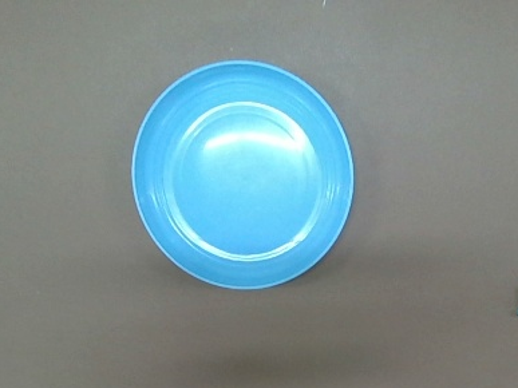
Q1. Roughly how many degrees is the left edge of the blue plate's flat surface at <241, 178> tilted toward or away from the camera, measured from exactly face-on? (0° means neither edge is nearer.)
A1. away from the camera by 5 degrees

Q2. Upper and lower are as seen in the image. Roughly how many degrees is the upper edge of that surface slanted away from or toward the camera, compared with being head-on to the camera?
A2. toward the camera by 2 degrees

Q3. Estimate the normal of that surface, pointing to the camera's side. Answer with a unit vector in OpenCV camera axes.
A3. (-0.06, 0.06, -1.00)

